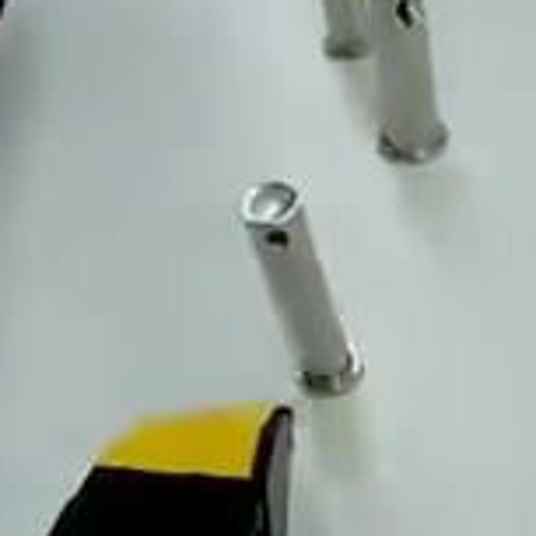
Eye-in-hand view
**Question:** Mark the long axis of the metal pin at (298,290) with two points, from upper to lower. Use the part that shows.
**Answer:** (263,184) and (337,394)

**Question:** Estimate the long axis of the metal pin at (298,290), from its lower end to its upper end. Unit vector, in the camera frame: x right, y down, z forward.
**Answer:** [-0.25, -0.69, -0.68]

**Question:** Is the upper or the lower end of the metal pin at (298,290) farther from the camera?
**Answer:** The lower end.

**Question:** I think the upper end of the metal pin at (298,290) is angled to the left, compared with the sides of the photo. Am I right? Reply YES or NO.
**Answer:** YES

